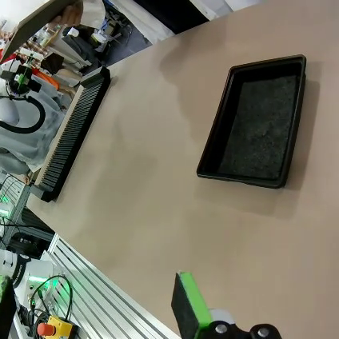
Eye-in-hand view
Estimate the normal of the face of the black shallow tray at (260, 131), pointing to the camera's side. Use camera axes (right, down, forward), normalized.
[-0.68, -0.42, -0.59]
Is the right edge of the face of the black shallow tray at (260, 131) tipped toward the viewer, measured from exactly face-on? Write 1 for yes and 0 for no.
1
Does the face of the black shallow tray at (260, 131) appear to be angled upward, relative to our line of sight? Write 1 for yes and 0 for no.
1
